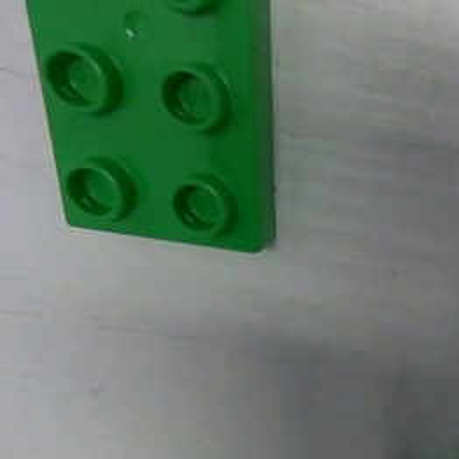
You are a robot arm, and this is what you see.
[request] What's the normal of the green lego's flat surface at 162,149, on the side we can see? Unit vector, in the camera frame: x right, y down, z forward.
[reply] [-0.29, 0.29, -0.91]
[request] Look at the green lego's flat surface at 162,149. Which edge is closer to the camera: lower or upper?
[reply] Upper.
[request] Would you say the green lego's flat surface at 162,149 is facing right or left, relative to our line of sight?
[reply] Left.
